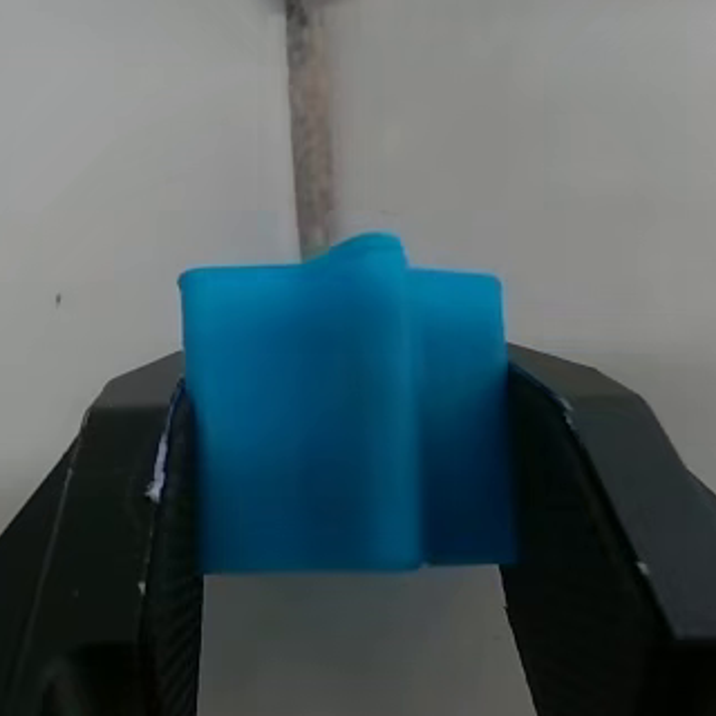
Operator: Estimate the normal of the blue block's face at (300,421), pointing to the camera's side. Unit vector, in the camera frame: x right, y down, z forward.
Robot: x=-0.19, y=-0.07, z=-0.98
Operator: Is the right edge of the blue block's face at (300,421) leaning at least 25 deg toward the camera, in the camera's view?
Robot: no
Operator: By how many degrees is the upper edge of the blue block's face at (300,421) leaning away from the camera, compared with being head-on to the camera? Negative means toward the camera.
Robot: 0
